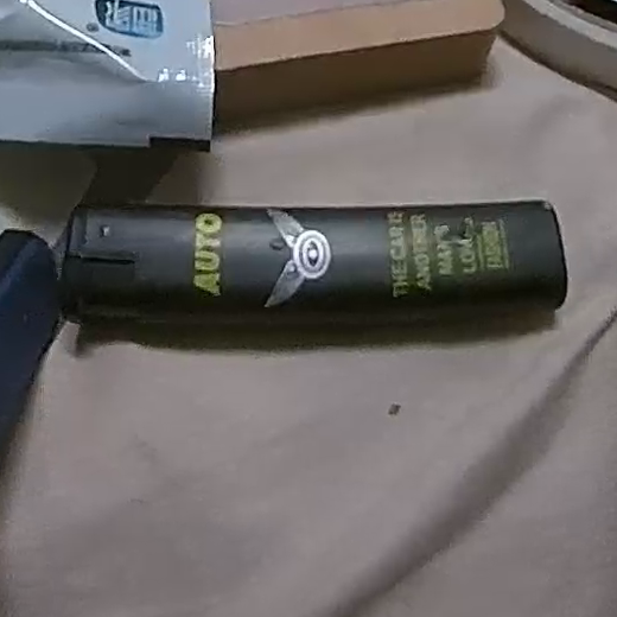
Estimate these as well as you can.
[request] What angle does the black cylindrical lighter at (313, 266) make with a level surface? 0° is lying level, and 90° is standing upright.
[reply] 1 degree
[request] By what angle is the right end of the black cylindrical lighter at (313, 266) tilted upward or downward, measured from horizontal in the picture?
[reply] up by 1 degree
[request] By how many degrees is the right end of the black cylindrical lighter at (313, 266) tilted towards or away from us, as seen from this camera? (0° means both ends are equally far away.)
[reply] away by 5 degrees
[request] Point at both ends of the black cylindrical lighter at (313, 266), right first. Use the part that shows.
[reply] (565, 254) and (61, 259)
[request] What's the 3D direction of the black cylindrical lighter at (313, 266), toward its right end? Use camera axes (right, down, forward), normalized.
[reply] (1.00, -0.02, 0.07)
